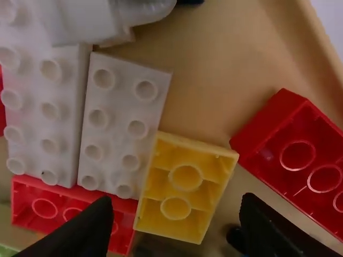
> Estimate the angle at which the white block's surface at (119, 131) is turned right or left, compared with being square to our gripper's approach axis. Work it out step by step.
Normal (right, down, forward): x=-0.08, y=0.36, z=-0.93
Fingers: x=0.02, y=-0.43, z=0.90
Result: 3 deg left
